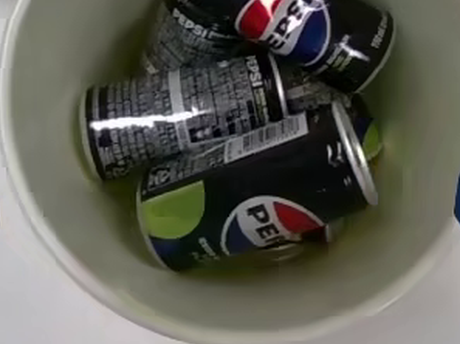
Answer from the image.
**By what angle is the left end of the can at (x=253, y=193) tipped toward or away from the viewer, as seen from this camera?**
away by 12 degrees

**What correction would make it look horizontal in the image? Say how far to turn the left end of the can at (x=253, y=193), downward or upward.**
turn it up by 21 degrees

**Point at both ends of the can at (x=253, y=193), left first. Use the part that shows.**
(x=142, y=235) and (x=362, y=150)

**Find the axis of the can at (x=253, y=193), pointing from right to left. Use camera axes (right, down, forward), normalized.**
[-0.91, 0.35, 0.22]

